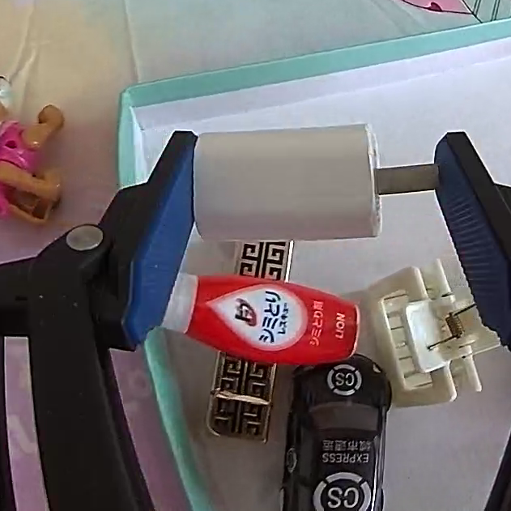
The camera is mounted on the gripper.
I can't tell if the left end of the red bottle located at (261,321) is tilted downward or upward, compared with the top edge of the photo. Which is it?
up
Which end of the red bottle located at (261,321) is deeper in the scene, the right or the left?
right
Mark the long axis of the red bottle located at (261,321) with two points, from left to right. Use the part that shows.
(168,297) and (356,336)
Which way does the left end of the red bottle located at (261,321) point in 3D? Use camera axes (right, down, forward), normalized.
[-0.96, -0.24, -0.17]
